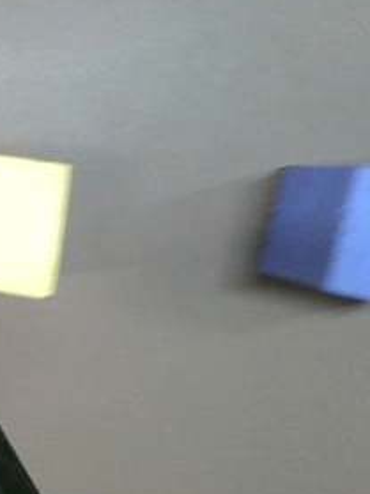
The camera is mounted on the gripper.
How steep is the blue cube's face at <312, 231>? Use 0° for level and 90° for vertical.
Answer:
86°
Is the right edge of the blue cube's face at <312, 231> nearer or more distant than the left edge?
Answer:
Nearer
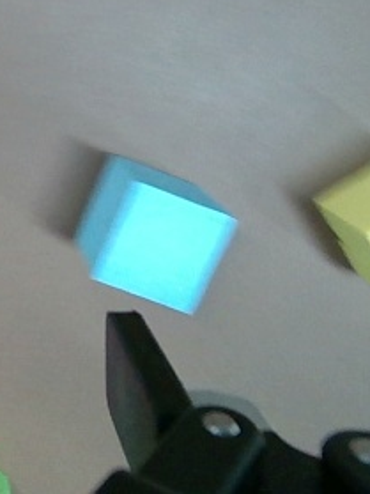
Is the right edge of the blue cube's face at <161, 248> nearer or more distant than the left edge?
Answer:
More distant
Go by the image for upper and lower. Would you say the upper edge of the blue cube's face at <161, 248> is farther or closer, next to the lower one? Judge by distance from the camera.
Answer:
Closer
